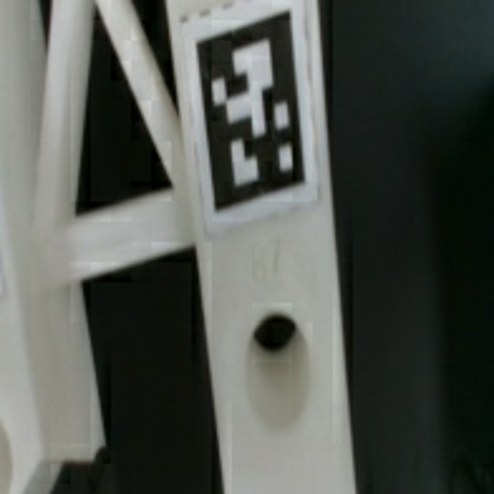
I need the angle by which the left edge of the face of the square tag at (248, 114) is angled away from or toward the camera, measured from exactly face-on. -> 1 degree away from the camera
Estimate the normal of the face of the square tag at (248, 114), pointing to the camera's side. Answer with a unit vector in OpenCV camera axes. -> x=-0.02, y=0.16, z=-0.99
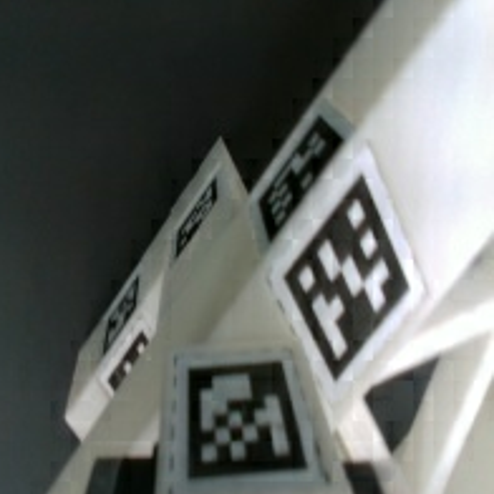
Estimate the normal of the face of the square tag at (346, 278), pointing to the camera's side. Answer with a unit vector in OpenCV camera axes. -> x=0.09, y=0.34, z=-0.94
